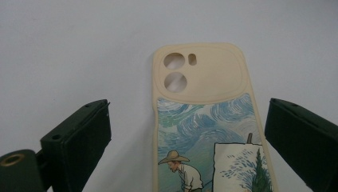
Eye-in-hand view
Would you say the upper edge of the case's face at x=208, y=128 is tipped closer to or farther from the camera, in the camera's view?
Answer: farther
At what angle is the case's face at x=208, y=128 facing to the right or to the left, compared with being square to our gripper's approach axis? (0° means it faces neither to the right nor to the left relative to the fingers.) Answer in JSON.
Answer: {"direction": "left", "degrees": 2}
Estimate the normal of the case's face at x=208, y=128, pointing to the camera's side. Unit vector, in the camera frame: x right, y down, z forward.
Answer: [-0.03, -0.42, -0.91]
